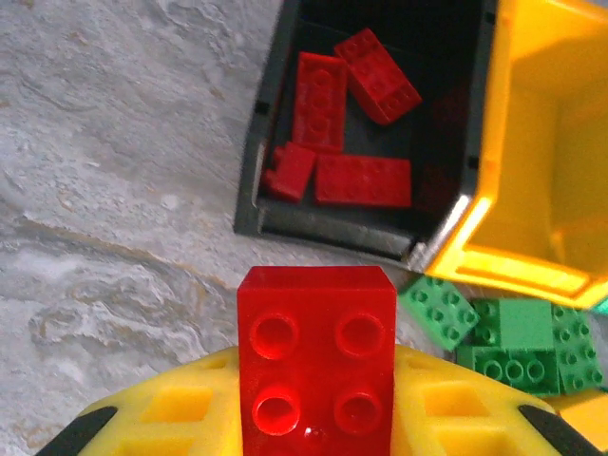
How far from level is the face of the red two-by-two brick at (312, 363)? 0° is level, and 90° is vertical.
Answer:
15 degrees.
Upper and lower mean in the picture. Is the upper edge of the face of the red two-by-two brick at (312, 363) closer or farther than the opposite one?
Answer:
Closer.
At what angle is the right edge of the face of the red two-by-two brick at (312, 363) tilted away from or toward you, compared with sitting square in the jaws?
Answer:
Away by 1 degree.
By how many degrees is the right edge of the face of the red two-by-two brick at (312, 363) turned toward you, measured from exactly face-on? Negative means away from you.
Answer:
-1
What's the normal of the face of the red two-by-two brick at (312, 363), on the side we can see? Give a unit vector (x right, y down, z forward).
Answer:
[-0.01, 0.07, -1.00]
